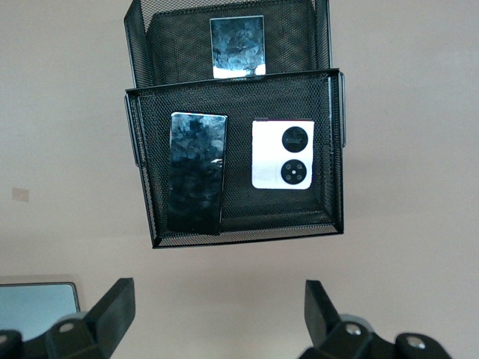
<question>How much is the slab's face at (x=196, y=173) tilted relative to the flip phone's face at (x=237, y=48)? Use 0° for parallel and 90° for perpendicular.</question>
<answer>5 degrees</answer>
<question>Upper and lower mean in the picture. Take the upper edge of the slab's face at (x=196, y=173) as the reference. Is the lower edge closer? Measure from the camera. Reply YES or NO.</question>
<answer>NO</answer>
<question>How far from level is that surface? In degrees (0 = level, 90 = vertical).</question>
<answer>2 degrees</answer>
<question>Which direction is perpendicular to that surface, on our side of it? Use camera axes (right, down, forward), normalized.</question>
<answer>(-0.05, 0.20, -0.98)</answer>
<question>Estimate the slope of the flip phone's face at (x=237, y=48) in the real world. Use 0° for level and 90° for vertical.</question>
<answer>6 degrees</answer>
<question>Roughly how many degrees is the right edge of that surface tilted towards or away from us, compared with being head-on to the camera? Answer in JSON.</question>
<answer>{"direction": "towards", "degrees": 4}</answer>
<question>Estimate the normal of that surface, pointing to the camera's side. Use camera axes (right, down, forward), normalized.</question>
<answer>(-0.07, 0.29, -0.96)</answer>
